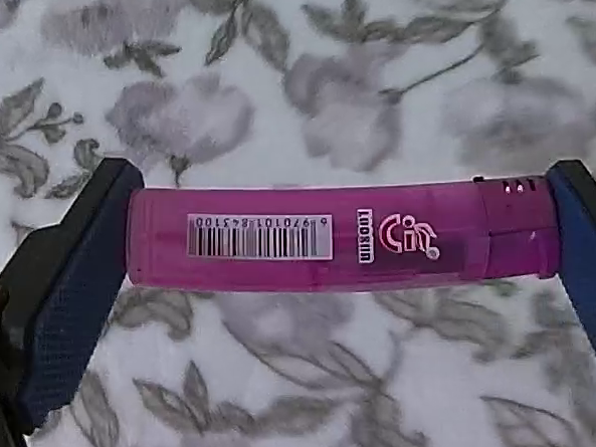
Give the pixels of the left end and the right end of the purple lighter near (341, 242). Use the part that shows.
(117, 242) and (564, 222)
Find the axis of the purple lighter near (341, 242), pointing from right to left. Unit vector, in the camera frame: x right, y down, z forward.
x=-1.00, y=0.03, z=0.01
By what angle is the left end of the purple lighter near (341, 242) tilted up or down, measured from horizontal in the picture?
Down by 3°.
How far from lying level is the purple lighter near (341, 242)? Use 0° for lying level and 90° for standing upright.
0°.
